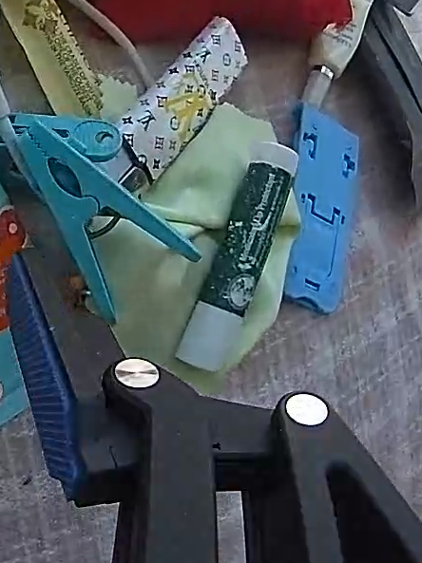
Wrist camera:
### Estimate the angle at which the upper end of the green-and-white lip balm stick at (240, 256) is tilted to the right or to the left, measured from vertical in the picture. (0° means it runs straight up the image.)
21 deg right

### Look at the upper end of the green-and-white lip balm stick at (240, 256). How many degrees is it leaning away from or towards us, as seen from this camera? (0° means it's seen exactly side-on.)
6 deg away

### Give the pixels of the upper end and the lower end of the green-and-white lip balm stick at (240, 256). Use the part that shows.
(277, 143) and (193, 366)

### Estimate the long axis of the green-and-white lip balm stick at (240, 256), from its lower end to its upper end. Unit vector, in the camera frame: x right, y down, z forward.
(0.37, -0.93, 0.04)

